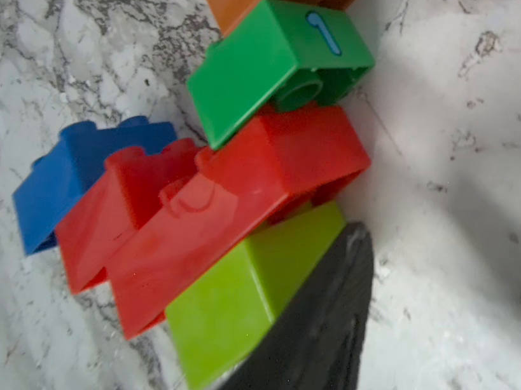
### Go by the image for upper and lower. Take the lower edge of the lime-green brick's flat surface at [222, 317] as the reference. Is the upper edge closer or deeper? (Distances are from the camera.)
Closer

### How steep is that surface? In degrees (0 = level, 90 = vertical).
2°

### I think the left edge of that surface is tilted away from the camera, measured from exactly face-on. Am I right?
Yes

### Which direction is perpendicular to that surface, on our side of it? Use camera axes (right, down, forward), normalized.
[-0.70, 0.20, -0.69]

